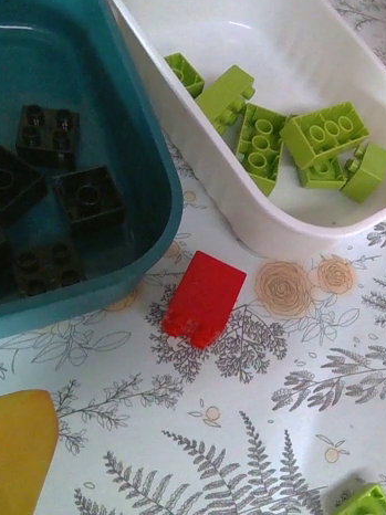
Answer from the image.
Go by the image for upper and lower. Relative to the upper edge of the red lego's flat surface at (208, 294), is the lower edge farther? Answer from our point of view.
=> No
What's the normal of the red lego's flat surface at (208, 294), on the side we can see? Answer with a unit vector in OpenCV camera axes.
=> [0.18, -0.41, -0.89]
